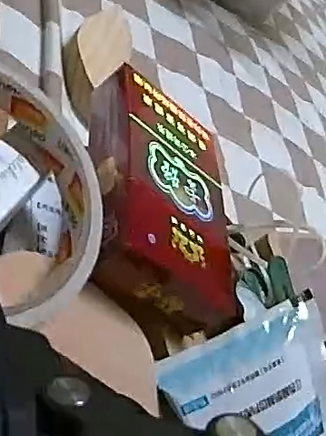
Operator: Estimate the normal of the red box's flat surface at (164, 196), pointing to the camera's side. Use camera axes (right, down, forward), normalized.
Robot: (0.73, -0.45, -0.52)
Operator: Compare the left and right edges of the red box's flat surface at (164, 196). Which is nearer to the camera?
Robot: the left edge
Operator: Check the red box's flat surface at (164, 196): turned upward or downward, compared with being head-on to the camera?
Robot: upward
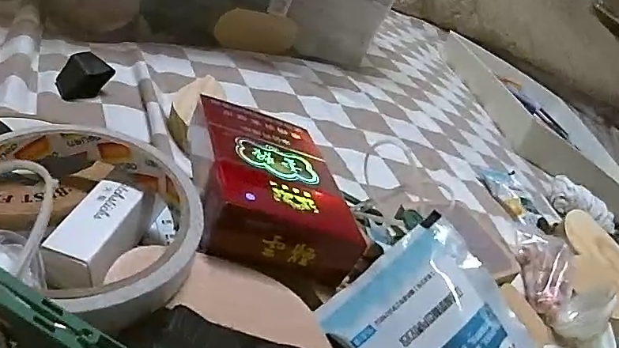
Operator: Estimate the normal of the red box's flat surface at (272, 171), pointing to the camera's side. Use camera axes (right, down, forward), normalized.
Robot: (0.46, -0.80, -0.39)
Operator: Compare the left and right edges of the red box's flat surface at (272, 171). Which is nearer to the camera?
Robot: the left edge
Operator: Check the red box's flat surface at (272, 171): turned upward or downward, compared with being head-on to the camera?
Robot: upward
